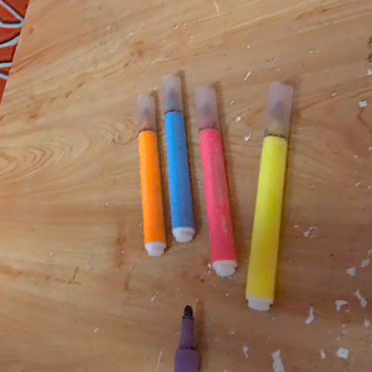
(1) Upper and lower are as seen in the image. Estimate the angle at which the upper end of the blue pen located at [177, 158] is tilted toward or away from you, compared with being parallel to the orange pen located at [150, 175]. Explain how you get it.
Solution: Ends: upper [170, 74]; lower [183, 242]
Axis, lower to upper (right, down, forward): x=-0.07, y=-0.87, z=0.48
Other ends: upper [144, 94]; lower [156, 256]
Other axis, lower to upper: x=-0.09, y=-0.86, z=0.50
Result: Toward me by 1°
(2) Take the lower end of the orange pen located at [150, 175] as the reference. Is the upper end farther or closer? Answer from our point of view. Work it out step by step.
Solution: Ends: upper [144, 94]; lower [156, 256]
Axis, lower to upper (right, down, forward): x=-0.09, y=-0.86, z=0.50
Result: Farther
